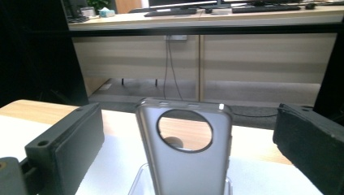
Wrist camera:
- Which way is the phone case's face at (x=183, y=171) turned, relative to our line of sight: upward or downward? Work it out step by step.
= Normal (right, down, forward): x=-0.21, y=0.54, z=-0.81
Result: Downward.
